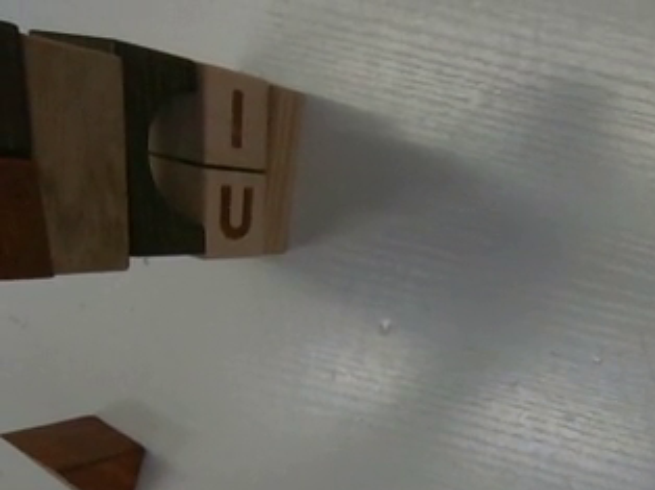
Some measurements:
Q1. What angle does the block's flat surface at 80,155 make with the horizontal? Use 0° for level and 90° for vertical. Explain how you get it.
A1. Normal (right, down, forward): [0.86, 0.13, -0.50]
Up: [-0.58, 0.04, -0.82]
Result: 85 degrees

